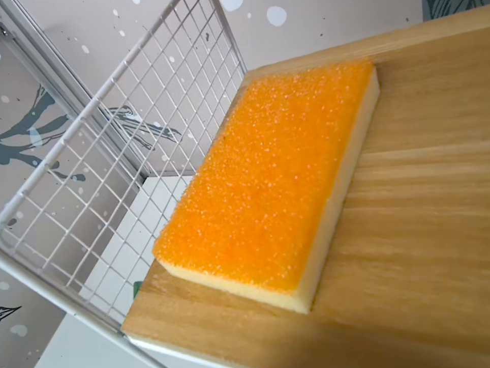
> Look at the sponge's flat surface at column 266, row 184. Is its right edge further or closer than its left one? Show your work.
Normal (right, down, forward): (-0.42, -0.64, -0.64)
Result: closer
